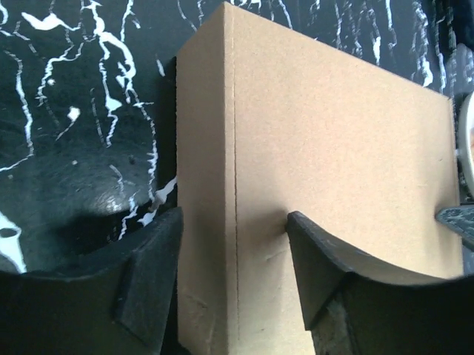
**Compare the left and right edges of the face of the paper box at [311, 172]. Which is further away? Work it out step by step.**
Normal (right, down, forward): x=0.55, y=-0.05, z=-0.84
Result: Right.

